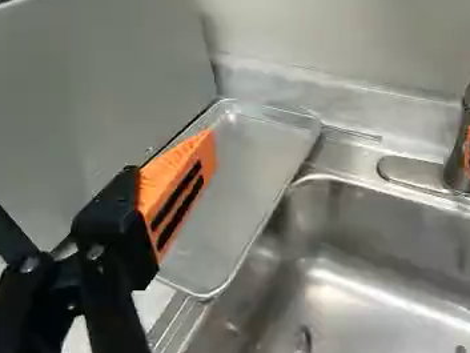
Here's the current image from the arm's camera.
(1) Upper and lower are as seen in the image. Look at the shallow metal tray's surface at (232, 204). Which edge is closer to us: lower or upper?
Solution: Lower
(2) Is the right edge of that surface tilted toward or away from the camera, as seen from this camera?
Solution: Toward
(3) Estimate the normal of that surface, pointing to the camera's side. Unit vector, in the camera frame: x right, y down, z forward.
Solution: (-0.22, -0.67, -0.71)
